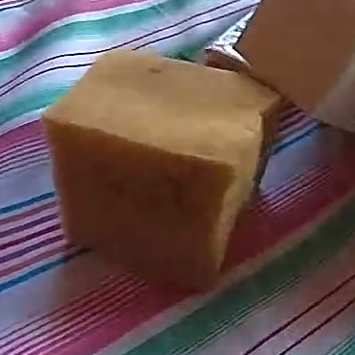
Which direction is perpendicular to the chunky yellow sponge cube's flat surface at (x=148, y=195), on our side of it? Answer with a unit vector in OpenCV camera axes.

x=-0.36, y=0.55, z=-0.75

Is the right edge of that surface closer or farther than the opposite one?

closer

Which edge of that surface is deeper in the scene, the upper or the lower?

the lower edge

